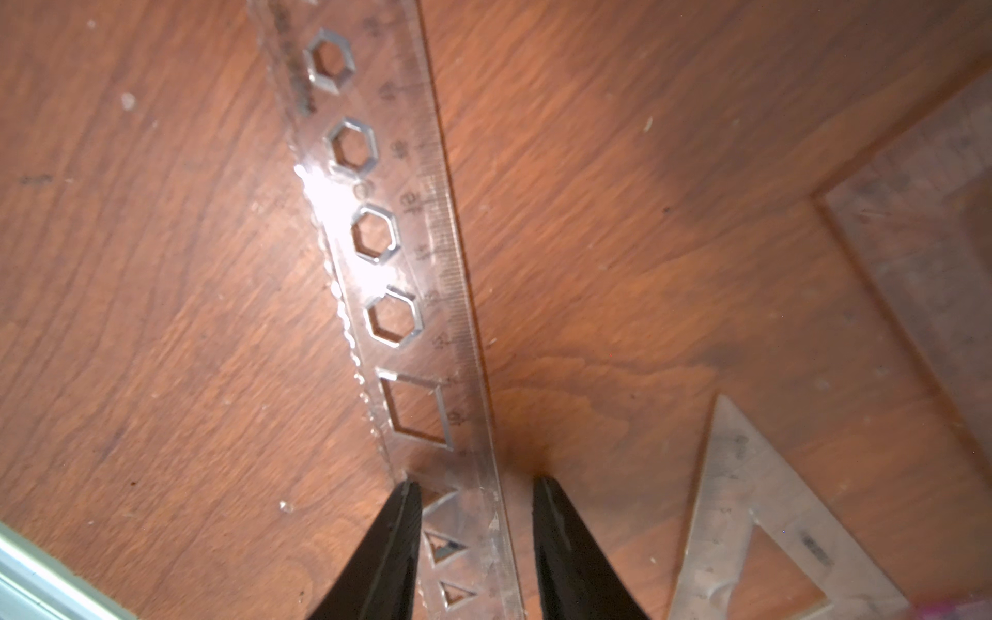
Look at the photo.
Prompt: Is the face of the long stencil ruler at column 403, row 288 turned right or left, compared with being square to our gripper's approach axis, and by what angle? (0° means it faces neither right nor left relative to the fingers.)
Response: Left by 3°

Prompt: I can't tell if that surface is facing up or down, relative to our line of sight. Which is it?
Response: Down

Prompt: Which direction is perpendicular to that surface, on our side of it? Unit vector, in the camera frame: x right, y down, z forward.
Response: [-0.03, 0.33, -0.94]

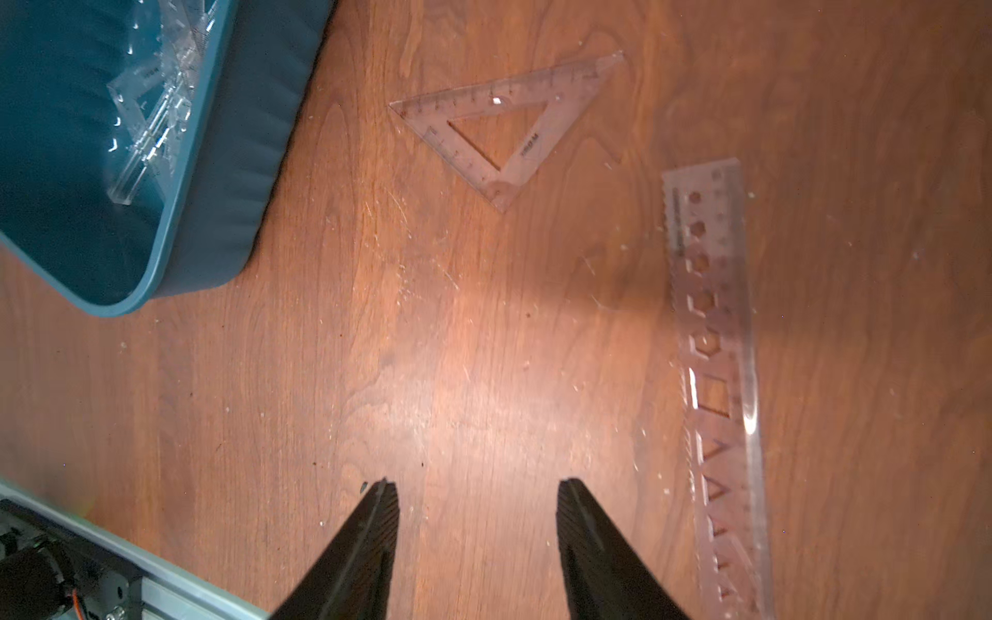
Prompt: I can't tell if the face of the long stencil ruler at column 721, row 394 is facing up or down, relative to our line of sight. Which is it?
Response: Down

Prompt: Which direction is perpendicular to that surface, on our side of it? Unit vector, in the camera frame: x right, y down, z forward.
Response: [-0.22, 0.13, -0.97]

